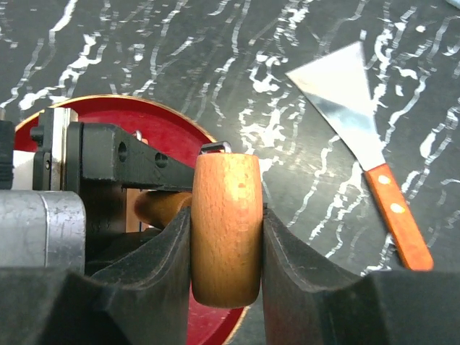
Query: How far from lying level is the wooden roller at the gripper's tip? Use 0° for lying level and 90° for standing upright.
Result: 8°
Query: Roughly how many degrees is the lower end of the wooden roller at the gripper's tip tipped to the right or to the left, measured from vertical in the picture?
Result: 0°
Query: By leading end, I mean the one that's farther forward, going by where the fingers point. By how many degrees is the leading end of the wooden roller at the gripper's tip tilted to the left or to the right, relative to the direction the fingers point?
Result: 1° right
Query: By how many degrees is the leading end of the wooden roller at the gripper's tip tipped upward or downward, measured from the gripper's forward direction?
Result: 32° up
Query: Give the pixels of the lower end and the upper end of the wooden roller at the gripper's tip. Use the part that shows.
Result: (227,307) and (228,152)
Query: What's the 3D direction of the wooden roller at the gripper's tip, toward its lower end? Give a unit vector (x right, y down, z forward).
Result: (-0.01, 0.99, -0.14)
